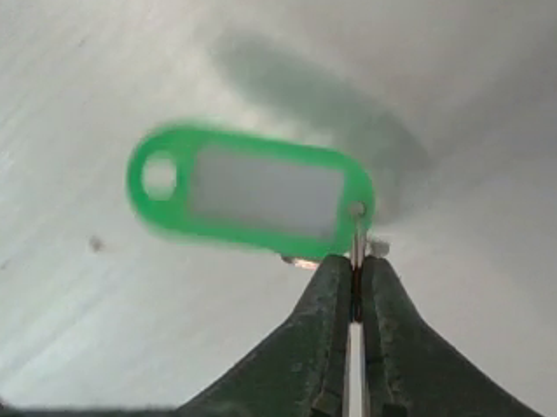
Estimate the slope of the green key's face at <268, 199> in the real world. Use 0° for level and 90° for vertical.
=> 30°
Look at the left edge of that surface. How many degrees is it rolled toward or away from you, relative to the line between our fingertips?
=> Toward me by 2°
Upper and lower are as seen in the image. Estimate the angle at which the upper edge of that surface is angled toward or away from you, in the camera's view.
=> Toward me by 2°
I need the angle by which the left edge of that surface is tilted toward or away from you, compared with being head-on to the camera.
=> Away from me by 5°
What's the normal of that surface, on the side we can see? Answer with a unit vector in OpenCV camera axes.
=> x=-0.07, y=0.05, z=-1.00
